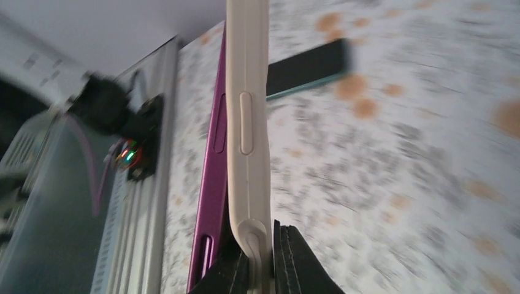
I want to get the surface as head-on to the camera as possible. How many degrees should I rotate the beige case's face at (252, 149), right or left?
turn it 7 degrees left
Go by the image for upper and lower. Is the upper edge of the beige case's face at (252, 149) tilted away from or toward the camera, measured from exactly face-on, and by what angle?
5 degrees away
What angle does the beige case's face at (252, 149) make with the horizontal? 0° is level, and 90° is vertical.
46 degrees
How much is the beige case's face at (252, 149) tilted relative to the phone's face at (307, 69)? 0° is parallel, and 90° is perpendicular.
47 degrees
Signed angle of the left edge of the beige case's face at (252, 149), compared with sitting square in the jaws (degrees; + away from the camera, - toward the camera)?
-11
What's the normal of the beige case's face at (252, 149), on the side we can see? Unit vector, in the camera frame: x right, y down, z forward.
x=0.15, y=-0.09, z=-0.98
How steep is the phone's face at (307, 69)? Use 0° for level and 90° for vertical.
1 degree
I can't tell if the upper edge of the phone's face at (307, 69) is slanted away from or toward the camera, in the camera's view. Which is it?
away
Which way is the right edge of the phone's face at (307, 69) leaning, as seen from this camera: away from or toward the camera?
toward
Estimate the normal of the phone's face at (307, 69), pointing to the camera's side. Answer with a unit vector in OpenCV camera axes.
x=-0.52, y=-0.44, z=-0.73
